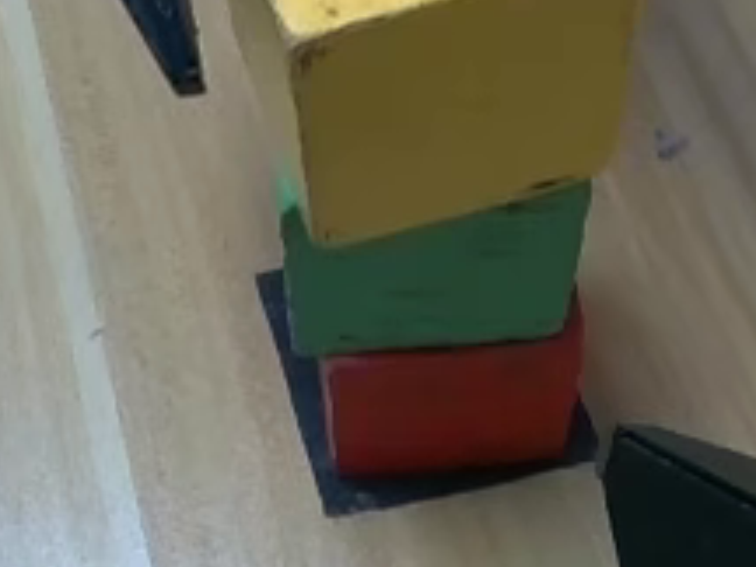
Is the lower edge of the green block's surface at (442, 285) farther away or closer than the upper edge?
farther away

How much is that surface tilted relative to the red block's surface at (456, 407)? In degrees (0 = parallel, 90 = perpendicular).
2 degrees

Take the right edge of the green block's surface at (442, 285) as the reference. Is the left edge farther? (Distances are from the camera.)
no

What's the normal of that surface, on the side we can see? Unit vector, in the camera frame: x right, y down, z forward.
x=0.09, y=0.80, z=-0.59

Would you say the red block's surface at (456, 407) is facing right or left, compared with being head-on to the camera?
right

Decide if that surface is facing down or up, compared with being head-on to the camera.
down

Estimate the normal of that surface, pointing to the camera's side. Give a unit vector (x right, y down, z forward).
x=0.12, y=0.79, z=-0.60

